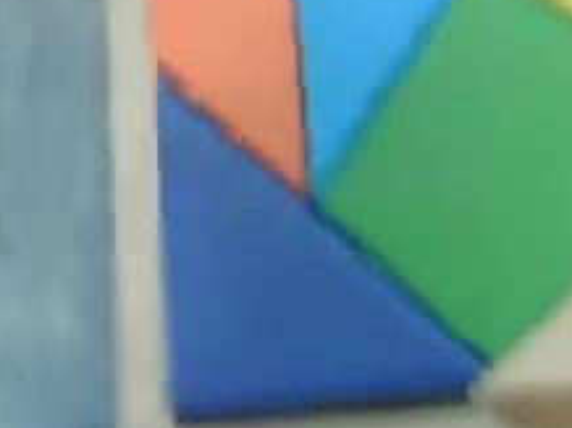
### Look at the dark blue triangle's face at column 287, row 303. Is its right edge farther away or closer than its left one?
Closer.

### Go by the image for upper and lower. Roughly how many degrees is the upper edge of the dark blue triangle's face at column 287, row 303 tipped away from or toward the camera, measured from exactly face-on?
Away by 6°.

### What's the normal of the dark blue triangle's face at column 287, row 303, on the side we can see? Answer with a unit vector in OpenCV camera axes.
(-0.60, -0.15, -0.79)

